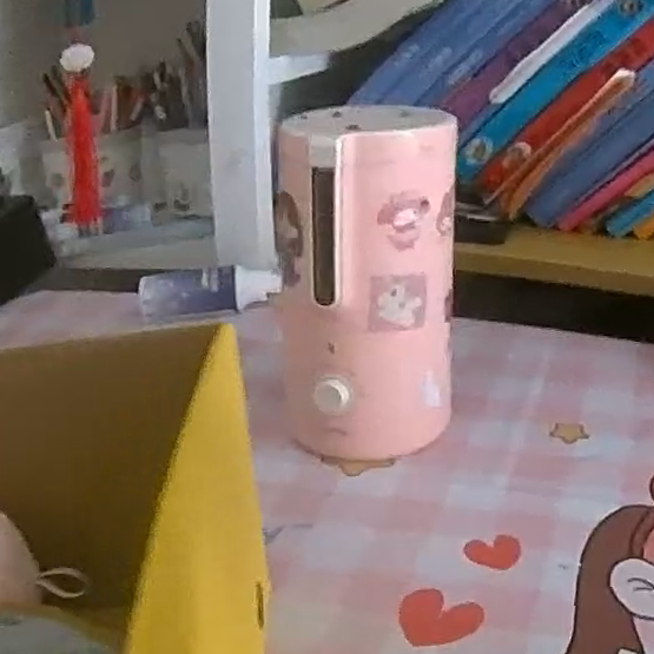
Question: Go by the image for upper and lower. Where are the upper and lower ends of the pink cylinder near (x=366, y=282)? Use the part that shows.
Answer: (x=370, y=106) and (x=370, y=460)

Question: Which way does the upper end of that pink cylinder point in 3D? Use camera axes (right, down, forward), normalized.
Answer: (-0.05, -0.93, -0.37)

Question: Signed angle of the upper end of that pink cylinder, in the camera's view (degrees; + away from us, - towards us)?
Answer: -20

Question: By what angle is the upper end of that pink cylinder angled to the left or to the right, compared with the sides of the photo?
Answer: 0°.

